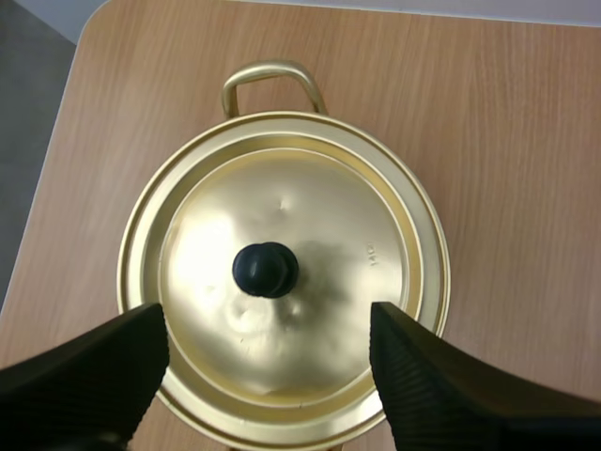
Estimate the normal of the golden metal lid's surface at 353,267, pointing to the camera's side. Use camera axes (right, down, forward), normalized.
(-0.15, -0.15, -0.98)

